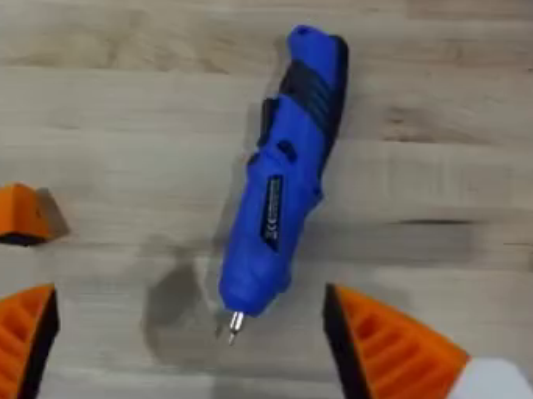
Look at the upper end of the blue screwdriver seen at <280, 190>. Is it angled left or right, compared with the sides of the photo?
Right.

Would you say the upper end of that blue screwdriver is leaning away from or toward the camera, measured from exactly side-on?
Away.

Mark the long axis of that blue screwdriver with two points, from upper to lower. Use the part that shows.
<330, 32> and <234, 334>

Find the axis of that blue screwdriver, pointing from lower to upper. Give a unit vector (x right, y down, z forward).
(0.29, -0.94, 0.18)

